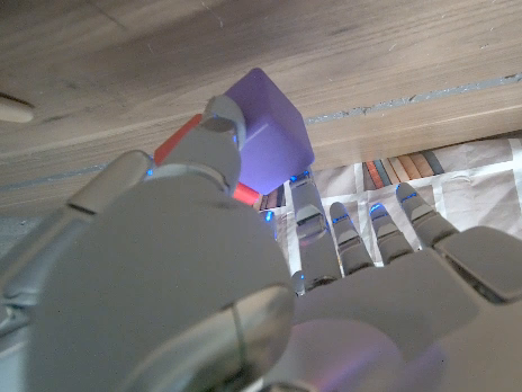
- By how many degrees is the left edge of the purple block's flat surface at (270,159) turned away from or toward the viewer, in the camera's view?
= Toward by 7 degrees
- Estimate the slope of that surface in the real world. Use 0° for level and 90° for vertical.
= 35 degrees
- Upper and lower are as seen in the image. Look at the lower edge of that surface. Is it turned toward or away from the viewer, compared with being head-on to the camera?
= Away
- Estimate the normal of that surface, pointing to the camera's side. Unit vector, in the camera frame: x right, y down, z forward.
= (0.09, 0.72, -0.69)
